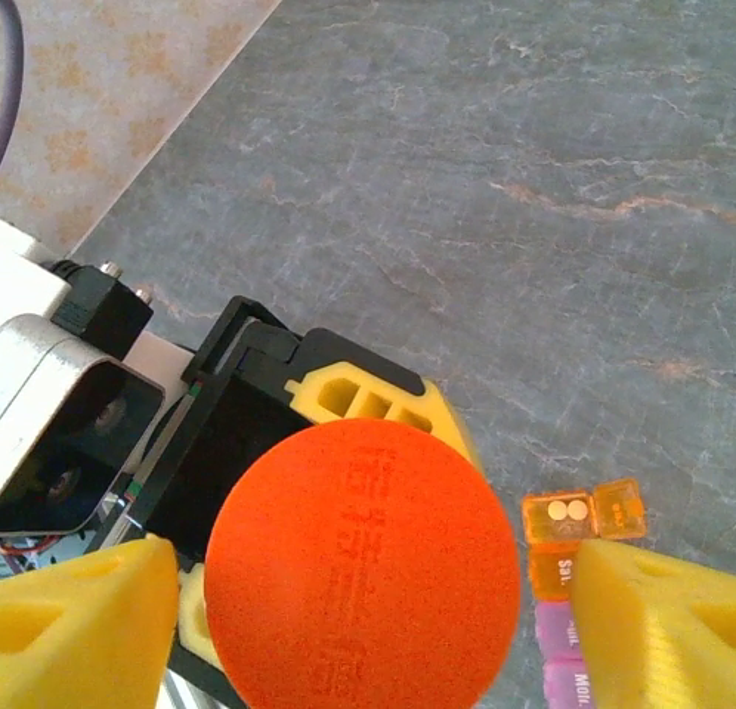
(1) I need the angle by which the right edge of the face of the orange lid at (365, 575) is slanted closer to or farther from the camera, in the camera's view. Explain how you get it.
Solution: Normal (right, down, forward): [0.01, -0.29, -0.96]
Result: 1° farther from the camera
